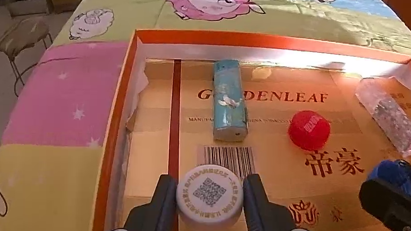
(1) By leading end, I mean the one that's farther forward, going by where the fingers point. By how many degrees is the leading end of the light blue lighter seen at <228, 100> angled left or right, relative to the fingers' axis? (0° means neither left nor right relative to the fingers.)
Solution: right by 1 degree
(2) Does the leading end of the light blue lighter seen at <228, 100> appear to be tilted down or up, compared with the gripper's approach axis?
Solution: up
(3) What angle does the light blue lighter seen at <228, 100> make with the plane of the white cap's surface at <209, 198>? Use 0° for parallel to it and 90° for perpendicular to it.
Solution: 11 degrees
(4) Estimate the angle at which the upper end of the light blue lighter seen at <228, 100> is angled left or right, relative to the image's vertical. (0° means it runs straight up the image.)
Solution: left by 3 degrees
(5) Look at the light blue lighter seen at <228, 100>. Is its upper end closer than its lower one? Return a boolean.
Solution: false
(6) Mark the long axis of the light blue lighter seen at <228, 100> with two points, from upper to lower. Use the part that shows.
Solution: <226, 59> and <230, 141>
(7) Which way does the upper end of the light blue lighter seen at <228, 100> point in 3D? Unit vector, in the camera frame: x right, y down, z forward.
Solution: (0.03, -0.72, 0.69)
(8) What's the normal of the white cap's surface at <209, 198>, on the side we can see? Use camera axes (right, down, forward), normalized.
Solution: (0.08, -0.54, -0.84)
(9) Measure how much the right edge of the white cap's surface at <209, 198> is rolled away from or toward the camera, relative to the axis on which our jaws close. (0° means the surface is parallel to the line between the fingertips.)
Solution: away from the camera by 5 degrees
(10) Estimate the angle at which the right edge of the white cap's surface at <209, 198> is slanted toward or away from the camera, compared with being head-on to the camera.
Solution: away from the camera by 6 degrees
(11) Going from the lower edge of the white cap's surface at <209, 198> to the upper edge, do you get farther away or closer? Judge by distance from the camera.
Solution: farther away
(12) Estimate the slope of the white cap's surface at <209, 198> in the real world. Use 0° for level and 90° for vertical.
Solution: 9 degrees
